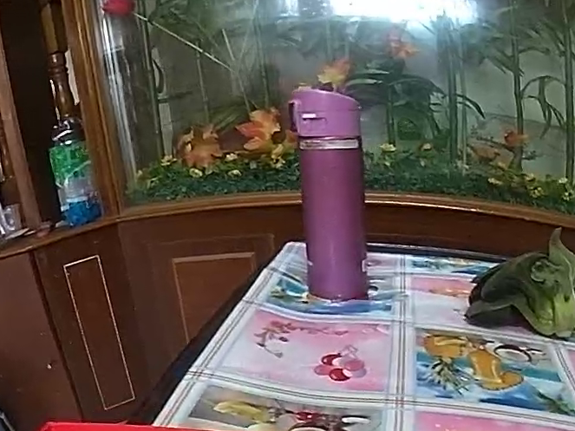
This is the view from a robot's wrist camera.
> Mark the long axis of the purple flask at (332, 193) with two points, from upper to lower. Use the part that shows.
(322, 86) and (339, 302)
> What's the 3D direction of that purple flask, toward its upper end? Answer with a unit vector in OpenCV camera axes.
x=-0.09, y=-0.97, z=-0.21
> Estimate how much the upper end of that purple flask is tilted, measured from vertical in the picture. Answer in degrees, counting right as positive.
-5
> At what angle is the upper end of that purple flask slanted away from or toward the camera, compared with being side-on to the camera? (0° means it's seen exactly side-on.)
toward by 10 deg
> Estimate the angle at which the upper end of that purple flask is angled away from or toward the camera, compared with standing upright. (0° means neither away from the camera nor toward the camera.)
toward by 2 deg
